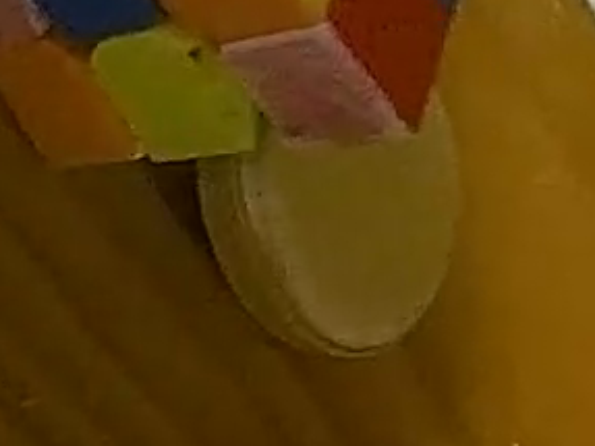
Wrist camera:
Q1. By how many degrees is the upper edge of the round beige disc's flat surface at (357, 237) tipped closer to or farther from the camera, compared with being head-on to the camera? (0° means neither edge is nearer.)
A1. closer to the camera by 4 degrees

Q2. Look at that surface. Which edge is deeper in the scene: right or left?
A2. the right edge

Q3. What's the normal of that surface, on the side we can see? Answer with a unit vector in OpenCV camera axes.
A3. (0.71, 0.03, -0.70)

